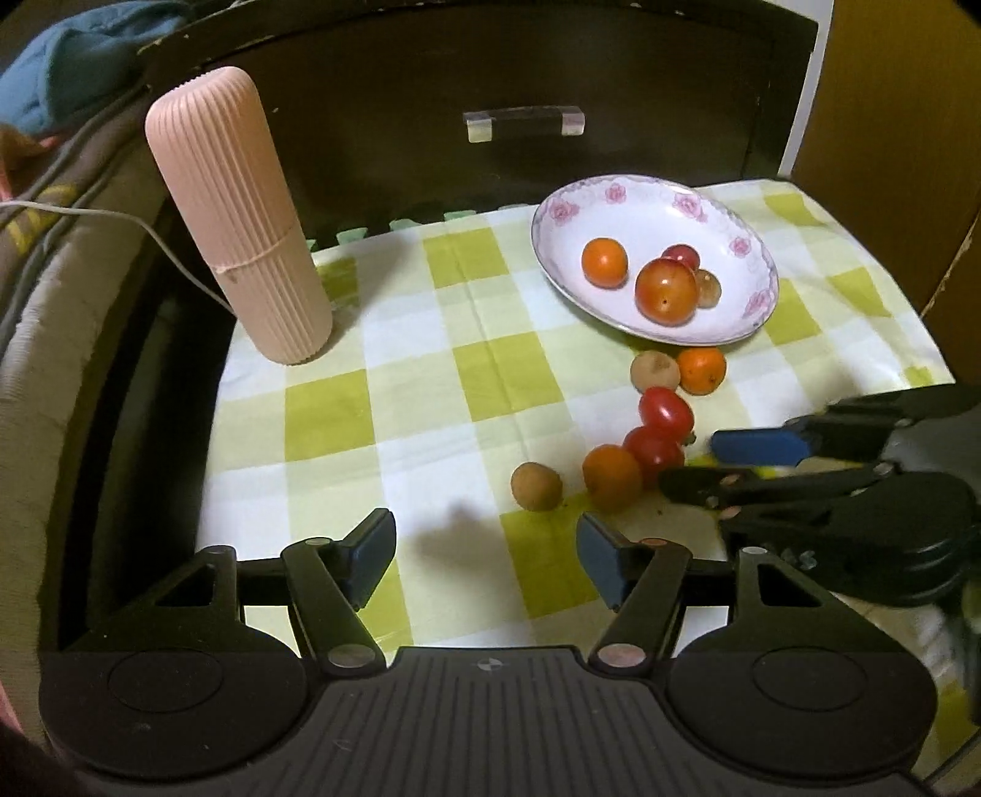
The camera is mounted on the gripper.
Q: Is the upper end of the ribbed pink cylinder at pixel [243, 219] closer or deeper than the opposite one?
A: closer
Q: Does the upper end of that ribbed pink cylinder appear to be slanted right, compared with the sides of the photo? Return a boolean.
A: false
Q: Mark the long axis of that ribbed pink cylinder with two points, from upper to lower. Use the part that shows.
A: [192, 79] and [308, 358]
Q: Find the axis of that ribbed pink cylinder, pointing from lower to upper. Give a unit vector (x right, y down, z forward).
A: [-0.02, -0.56, -0.83]
